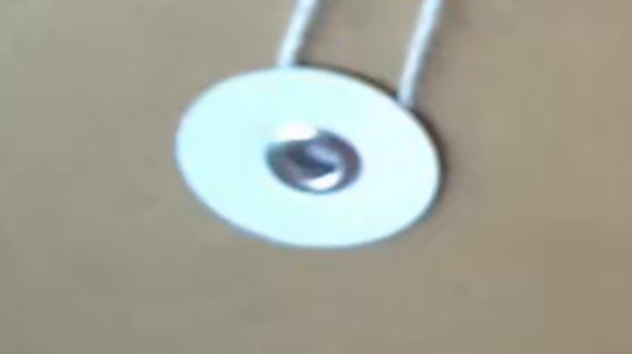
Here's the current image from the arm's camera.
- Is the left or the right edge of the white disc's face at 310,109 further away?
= Left.
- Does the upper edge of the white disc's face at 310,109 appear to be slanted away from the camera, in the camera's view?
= Nope.
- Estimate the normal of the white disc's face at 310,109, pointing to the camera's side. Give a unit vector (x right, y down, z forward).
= (-0.28, 0.69, -0.67)
